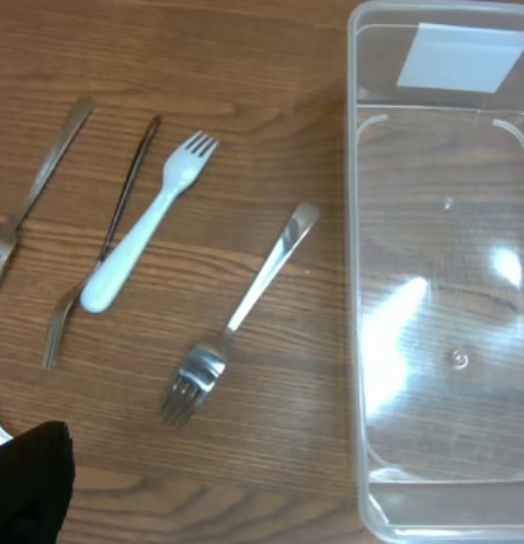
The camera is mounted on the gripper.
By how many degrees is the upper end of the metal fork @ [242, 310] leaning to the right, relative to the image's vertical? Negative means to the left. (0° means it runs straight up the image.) 34
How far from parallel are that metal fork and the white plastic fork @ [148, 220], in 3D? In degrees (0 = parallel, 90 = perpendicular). 3°
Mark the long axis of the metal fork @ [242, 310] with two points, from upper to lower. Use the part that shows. [313, 204] and [166, 423]
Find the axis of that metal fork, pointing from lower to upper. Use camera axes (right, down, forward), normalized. x=0.55, y=-0.81, z=0.21
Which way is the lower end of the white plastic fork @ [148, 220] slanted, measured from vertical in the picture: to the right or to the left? To the left
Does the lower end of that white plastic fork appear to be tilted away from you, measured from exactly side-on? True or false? False
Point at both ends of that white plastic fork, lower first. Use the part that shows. [87, 310] and [208, 134]
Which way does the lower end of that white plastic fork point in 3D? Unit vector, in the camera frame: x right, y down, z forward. x=-0.51, y=0.84, z=-0.20
